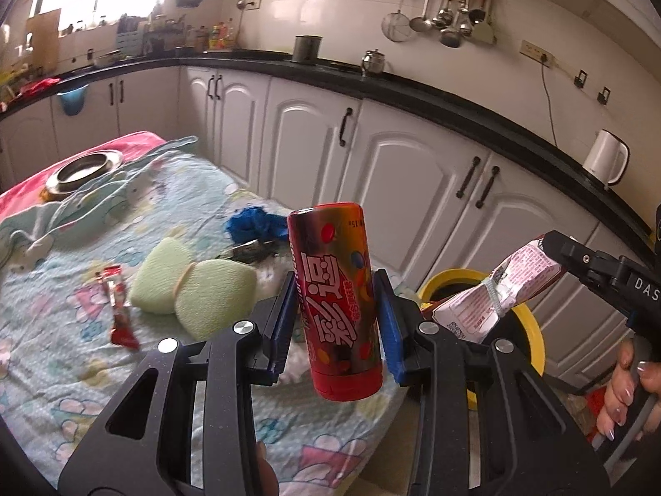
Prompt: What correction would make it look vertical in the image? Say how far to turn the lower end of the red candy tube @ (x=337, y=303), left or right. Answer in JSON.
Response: {"turn": "left", "degrees": 6}

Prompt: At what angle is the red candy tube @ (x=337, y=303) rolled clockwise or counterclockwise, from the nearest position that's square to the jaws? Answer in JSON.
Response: {"direction": "counterclockwise", "degrees": 7}

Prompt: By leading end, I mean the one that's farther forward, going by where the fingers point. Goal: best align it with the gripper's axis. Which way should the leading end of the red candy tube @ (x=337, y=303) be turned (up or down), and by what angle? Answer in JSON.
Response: {"turn": "down", "degrees": 67}

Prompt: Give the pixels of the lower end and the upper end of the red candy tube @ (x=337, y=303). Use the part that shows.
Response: (x=348, y=401) and (x=326, y=203)

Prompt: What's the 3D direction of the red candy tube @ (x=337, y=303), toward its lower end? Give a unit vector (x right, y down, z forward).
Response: x=0.11, y=0.99, z=-0.02

